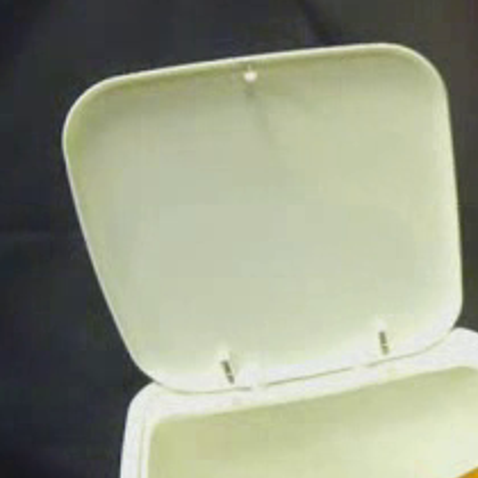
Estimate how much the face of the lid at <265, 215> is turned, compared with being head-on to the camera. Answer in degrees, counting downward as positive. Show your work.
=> Normal (right, down, forward): [0.06, 0.40, -0.91]
Result: 22
